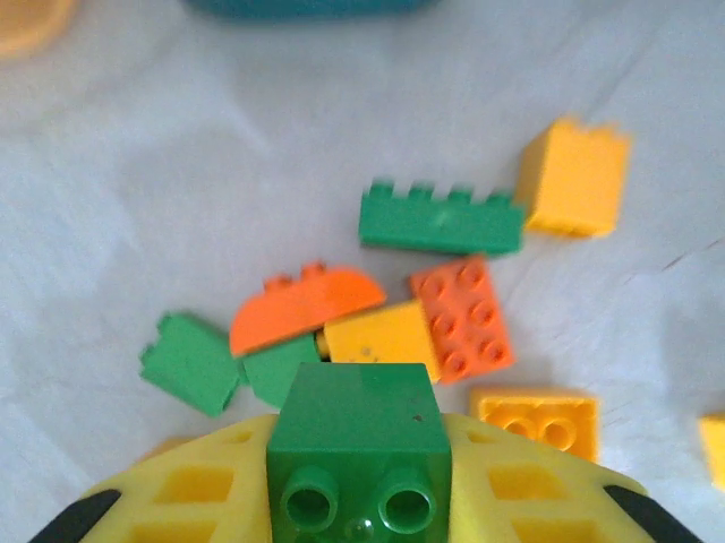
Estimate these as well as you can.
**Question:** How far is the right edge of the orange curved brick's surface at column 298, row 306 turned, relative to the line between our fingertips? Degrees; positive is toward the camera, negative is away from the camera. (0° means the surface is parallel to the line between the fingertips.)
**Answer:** 1

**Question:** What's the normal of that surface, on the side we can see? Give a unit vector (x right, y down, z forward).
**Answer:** (-0.01, -0.03, -1.00)

